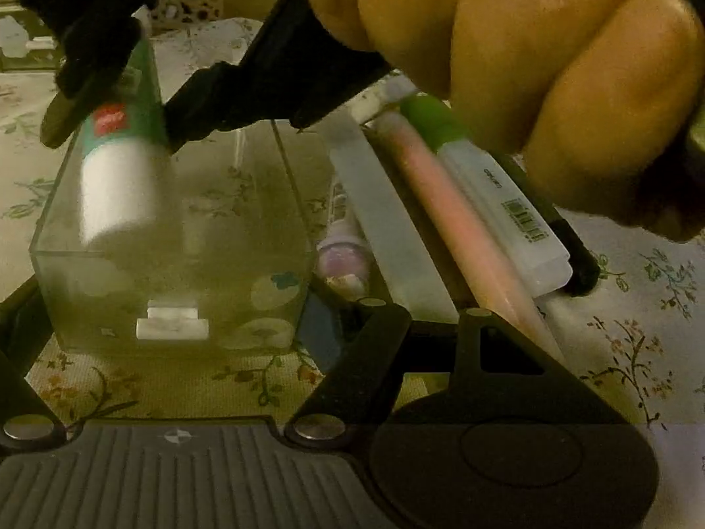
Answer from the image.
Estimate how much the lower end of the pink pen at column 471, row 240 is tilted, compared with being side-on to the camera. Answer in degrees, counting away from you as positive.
-33
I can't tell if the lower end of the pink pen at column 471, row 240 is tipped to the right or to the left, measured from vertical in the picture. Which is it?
Right.
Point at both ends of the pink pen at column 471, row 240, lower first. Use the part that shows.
column 551, row 370 and column 378, row 116
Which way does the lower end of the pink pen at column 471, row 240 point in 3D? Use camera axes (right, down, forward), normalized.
x=0.36, y=0.73, z=-0.58
